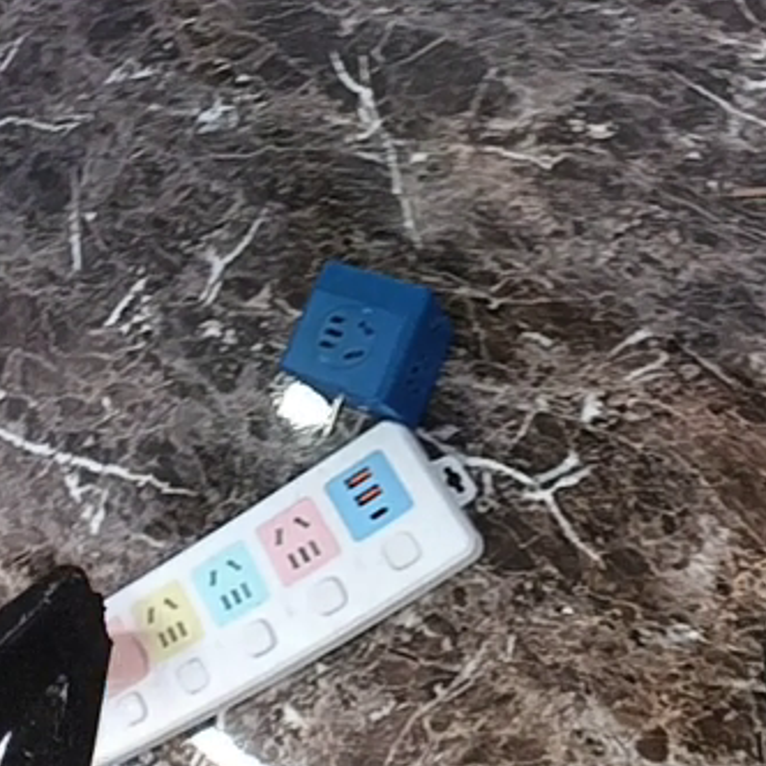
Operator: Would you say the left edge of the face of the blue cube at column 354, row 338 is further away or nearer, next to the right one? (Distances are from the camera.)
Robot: further away
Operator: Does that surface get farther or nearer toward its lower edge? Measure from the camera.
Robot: nearer
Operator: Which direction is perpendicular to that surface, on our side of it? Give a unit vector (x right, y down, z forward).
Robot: (-0.28, -0.29, -0.91)
